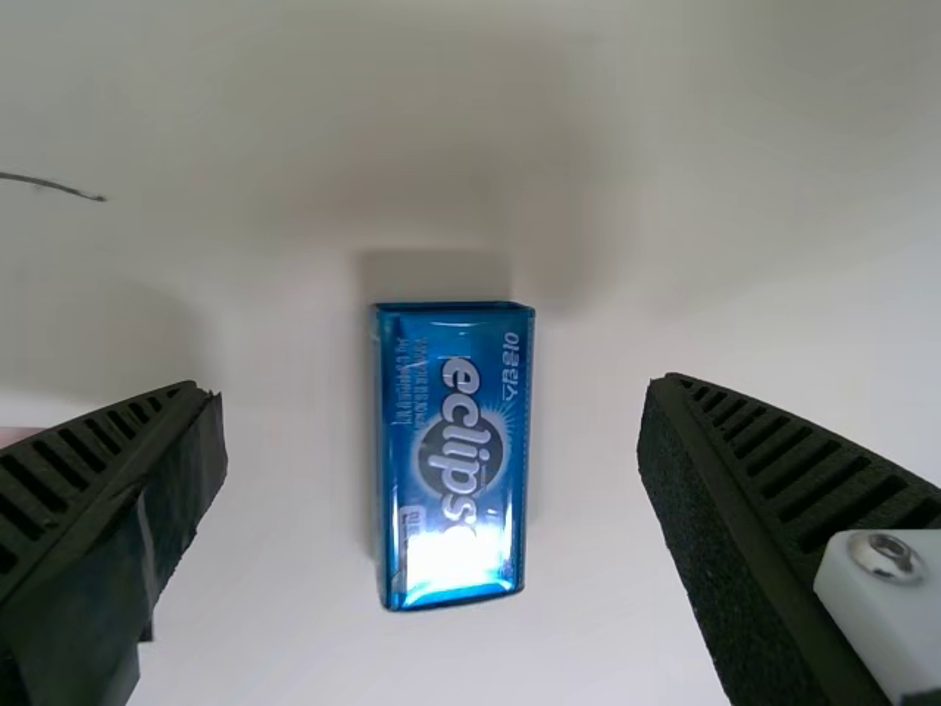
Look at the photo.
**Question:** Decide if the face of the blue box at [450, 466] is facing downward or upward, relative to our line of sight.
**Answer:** Down

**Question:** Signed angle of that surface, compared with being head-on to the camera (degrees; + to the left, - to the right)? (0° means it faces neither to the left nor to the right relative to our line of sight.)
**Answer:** -13

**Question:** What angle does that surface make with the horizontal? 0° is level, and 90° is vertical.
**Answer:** 2 degrees

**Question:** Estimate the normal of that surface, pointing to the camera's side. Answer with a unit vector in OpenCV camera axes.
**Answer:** x=0.23, y=0.21, z=-0.95

